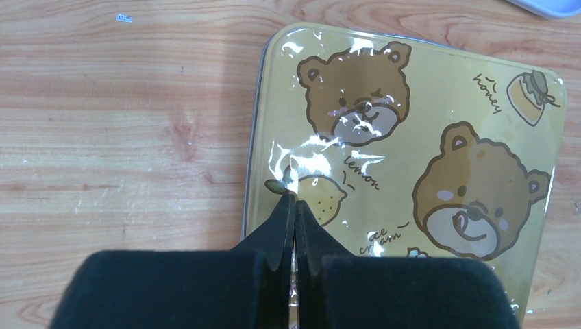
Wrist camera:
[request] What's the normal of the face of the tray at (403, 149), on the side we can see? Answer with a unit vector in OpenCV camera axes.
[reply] (0.14, 0.08, -0.99)
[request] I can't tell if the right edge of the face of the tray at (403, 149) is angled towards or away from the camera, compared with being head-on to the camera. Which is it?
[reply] away from the camera
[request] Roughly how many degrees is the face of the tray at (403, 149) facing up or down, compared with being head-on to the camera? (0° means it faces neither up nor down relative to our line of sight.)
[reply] down by 2 degrees
